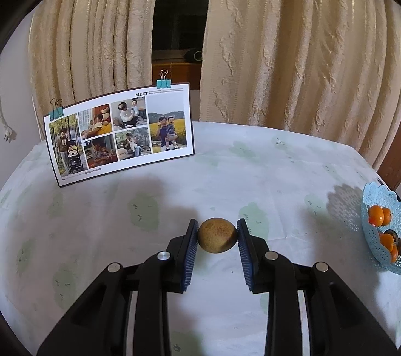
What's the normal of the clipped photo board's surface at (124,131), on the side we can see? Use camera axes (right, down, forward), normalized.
[0.35, 0.36, -0.86]
